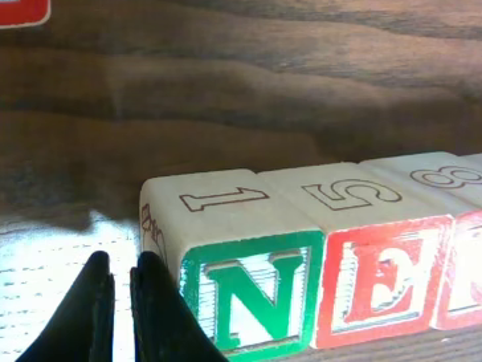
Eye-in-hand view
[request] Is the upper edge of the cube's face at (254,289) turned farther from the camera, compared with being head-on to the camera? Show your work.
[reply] Normal (right, down, forward): [0.43, 0.34, -0.84]
Result: Nope
